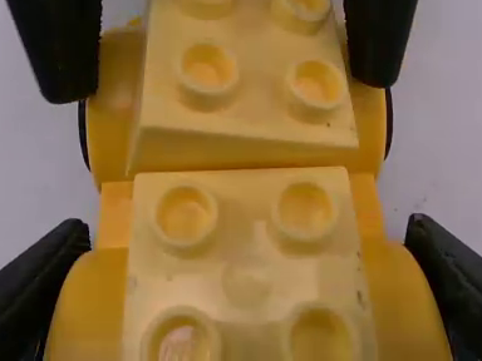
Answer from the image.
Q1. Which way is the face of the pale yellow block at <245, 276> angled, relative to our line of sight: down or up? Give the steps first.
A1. Normal (right, down, forward): (0.03, -0.37, -0.93)
Result: up

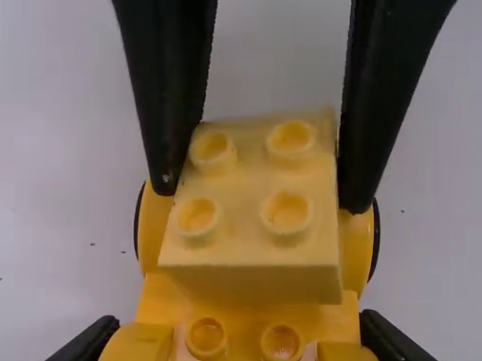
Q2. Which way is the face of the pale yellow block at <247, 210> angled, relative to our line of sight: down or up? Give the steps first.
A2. Normal (right, down, forward): (-0.13, -0.51, -0.85)
Result: up

